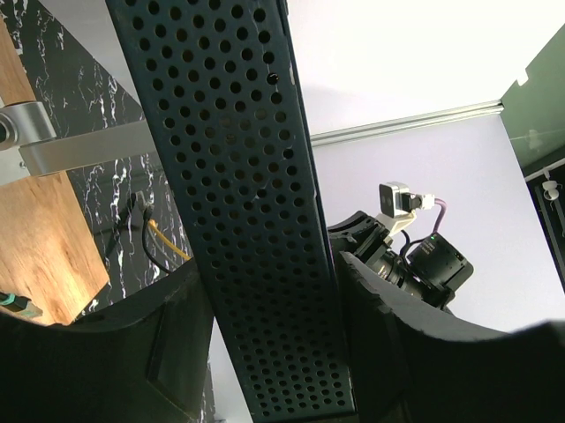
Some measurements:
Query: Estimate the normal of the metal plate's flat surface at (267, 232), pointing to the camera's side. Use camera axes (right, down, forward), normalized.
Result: [-0.03, 0.37, -0.93]
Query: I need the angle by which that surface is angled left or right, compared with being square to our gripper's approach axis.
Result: 1° left.
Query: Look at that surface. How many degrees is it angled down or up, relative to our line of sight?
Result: 25° down.
